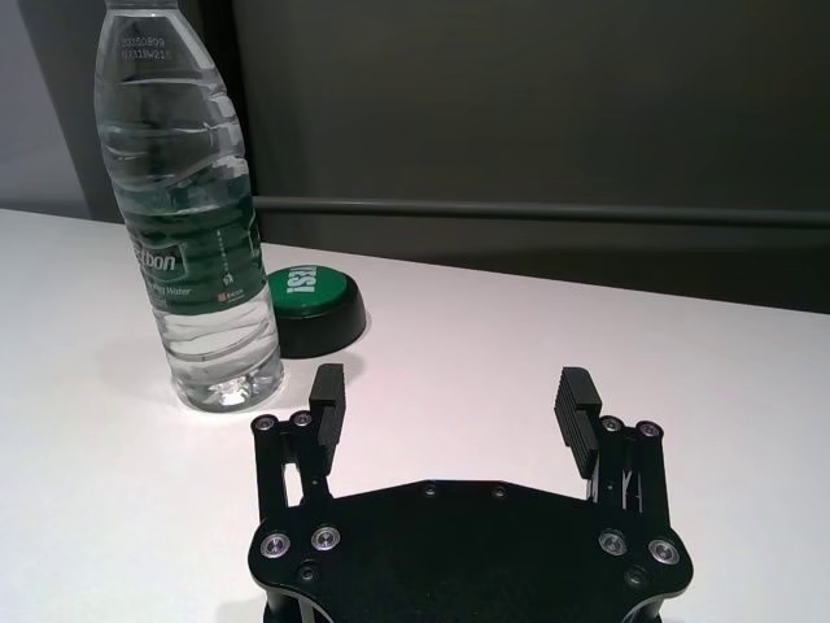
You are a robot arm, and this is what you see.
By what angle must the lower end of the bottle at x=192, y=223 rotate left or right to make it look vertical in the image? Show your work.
Ends: lower x=235, y=409; upper x=141, y=0
Result: Turn it 13 degrees left.
